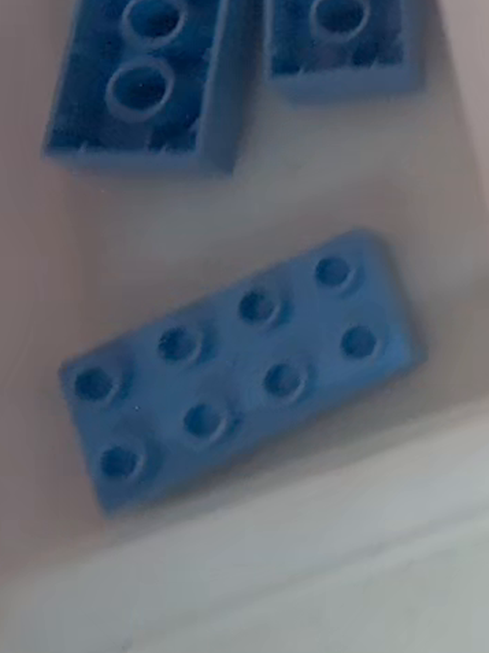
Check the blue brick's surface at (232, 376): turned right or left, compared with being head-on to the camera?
left
